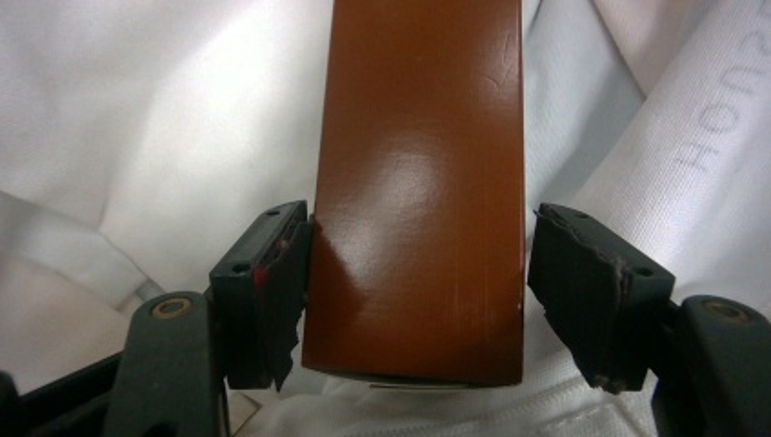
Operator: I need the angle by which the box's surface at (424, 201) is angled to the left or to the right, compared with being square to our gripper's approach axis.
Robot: 7° to the left.
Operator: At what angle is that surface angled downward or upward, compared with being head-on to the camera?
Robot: 11° upward.
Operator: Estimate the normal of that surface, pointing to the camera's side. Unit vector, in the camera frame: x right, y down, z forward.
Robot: (-0.11, -0.16, -0.98)
